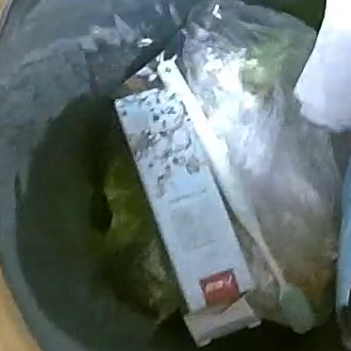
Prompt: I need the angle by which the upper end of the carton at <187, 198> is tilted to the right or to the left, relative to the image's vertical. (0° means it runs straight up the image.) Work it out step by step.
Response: Ends: upper <144, 59>; lower <230, 337>
Result: Left by 17°.

